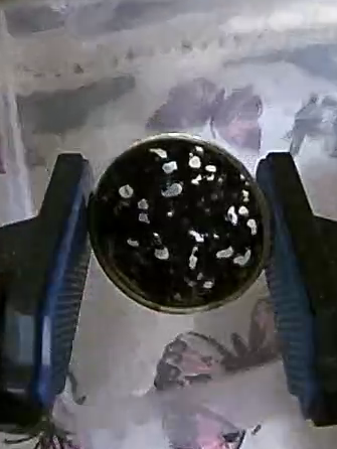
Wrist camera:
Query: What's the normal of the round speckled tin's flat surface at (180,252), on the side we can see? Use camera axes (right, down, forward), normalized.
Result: [-0.08, 0.20, -0.98]
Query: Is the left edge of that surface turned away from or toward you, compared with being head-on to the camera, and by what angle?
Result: 4 deg away from me
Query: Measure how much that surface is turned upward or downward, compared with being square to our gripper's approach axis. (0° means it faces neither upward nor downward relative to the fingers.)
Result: 23 deg upward
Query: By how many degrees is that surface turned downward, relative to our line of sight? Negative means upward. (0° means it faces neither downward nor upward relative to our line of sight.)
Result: 14
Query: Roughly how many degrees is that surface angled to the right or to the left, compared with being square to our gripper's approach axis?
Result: 5 deg to the left
